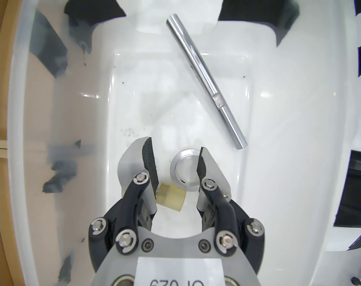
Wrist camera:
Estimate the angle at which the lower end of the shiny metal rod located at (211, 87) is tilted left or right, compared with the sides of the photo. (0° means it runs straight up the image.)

29 degrees right

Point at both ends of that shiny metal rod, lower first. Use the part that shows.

(243, 147) and (169, 16)

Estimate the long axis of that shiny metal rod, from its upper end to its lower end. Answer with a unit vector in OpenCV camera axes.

(0.53, 0.83, 0.16)

